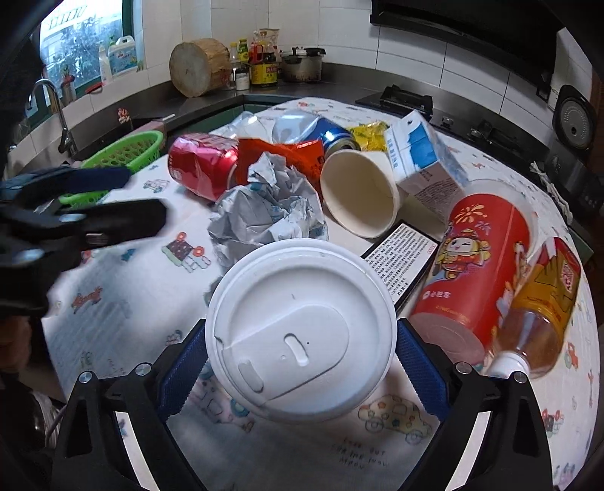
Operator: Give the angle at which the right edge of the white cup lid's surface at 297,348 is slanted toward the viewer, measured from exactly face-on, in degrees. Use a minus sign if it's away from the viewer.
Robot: -3
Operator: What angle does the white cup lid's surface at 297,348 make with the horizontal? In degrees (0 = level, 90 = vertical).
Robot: 23 deg.
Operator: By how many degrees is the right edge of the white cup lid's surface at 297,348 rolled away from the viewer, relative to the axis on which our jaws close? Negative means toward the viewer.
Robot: 3
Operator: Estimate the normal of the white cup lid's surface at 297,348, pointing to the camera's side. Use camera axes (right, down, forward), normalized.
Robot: (0.06, -0.34, -0.94)
